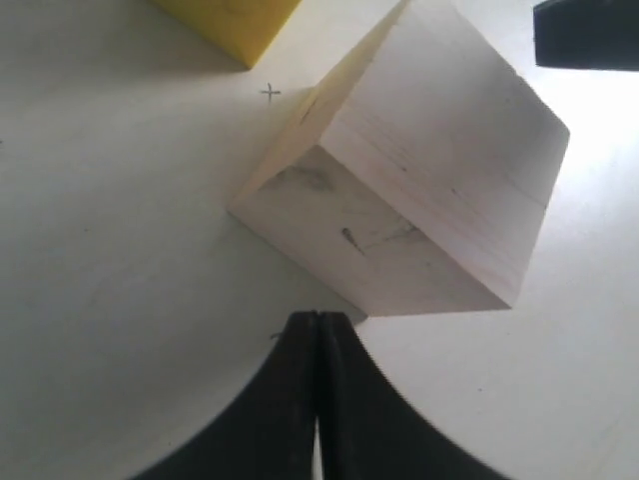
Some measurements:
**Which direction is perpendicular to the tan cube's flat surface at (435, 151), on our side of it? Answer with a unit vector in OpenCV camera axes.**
[0.47, -0.17, -0.87]

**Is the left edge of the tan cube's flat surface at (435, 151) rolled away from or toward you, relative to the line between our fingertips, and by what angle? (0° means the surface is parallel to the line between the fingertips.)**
Toward me by 28°

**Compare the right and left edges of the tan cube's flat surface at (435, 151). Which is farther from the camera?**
The right edge

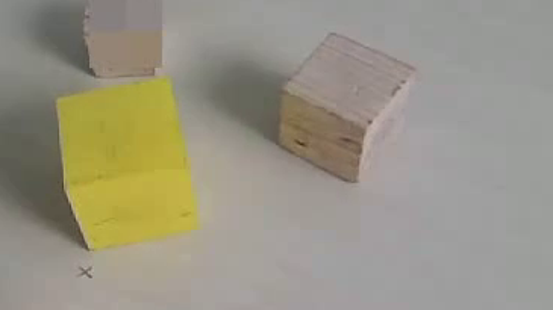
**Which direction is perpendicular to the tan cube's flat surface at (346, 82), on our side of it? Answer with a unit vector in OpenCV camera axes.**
[-0.01, -0.63, -0.78]

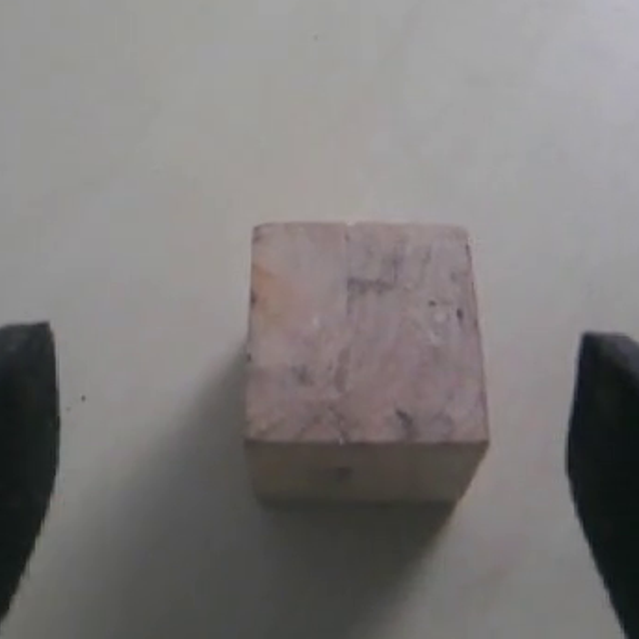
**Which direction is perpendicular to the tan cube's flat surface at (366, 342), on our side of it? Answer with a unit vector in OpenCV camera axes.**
[0.01, -0.42, -0.91]

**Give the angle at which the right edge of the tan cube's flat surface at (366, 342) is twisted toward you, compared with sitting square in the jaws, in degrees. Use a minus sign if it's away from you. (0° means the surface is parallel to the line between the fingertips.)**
0

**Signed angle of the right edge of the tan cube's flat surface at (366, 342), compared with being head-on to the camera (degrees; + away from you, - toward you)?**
4

